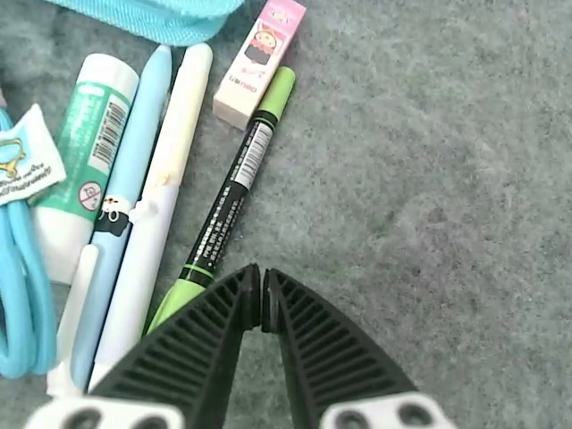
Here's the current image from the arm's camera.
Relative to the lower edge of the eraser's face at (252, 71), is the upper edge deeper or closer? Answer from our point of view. deeper
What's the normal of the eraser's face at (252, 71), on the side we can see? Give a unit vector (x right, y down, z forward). (0.23, -0.23, -0.95)
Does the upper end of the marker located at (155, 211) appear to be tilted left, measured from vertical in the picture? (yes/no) no
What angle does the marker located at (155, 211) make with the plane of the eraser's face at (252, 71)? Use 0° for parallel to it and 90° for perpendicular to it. 1°
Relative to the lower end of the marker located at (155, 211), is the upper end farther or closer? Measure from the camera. farther
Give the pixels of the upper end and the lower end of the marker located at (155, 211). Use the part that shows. (202, 42) and (105, 391)
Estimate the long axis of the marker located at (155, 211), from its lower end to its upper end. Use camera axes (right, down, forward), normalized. (0.18, -0.95, 0.26)
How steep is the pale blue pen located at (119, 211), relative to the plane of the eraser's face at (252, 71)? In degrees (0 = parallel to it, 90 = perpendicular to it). 1°
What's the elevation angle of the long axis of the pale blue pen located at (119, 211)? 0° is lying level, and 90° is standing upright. 0°
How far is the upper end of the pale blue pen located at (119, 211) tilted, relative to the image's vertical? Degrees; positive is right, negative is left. 15
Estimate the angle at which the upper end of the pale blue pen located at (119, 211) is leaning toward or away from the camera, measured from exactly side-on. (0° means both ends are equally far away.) away by 15°
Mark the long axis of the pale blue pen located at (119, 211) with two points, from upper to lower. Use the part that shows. (163, 45) and (72, 389)
